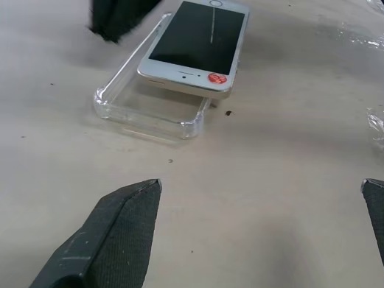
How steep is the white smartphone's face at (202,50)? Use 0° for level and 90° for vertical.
1 deg.
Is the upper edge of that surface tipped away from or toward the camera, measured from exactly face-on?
Away.
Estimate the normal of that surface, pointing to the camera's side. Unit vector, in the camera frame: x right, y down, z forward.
x=0.04, y=-0.70, z=-0.72
